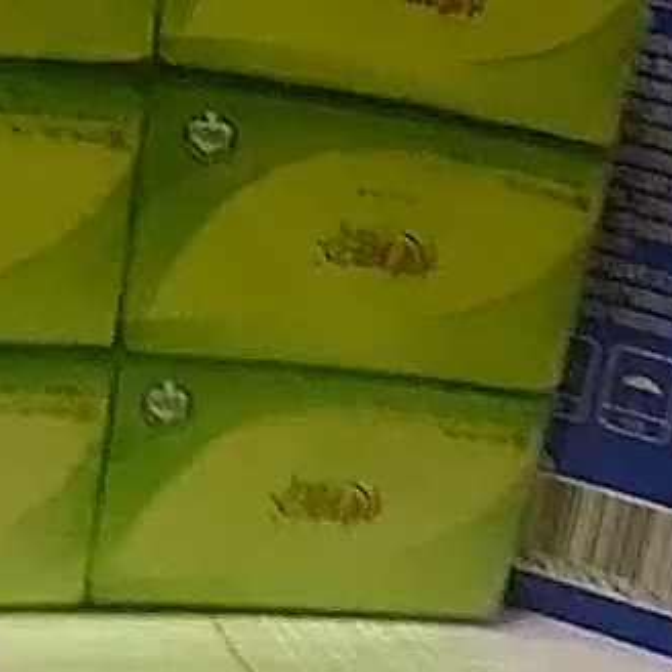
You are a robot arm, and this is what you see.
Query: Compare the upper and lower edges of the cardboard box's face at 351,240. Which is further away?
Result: lower
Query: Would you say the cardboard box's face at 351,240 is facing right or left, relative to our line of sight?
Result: right
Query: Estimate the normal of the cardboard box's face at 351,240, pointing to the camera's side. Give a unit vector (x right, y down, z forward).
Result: x=0.35, y=0.25, z=-0.90
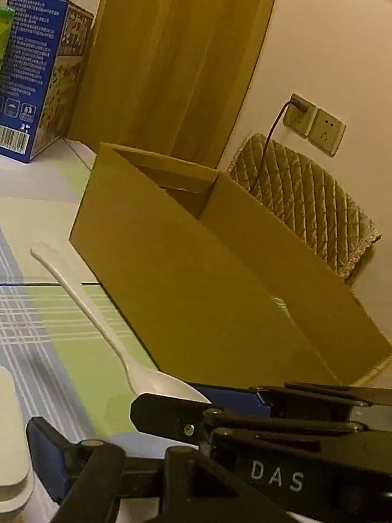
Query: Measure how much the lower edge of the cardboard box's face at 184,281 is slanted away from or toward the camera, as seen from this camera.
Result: away by 3°
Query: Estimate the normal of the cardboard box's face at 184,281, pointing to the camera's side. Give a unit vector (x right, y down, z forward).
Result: x=-0.65, y=0.01, z=-0.76
